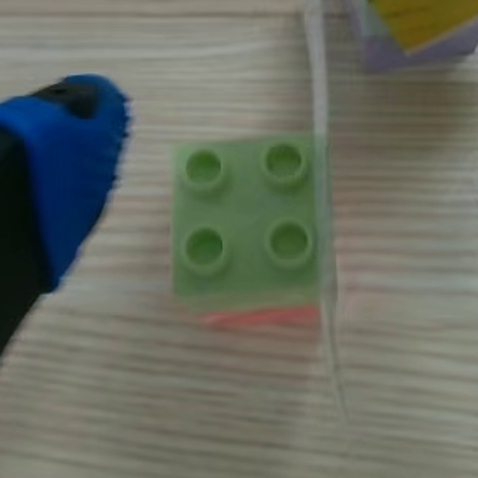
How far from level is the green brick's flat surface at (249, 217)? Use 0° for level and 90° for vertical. 2 deg
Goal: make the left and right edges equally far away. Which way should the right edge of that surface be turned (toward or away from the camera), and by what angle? turn it 10 deg away from the camera
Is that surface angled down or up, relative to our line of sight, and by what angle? 14 deg up
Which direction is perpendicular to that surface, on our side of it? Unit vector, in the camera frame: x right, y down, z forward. [-0.18, -0.22, -0.96]
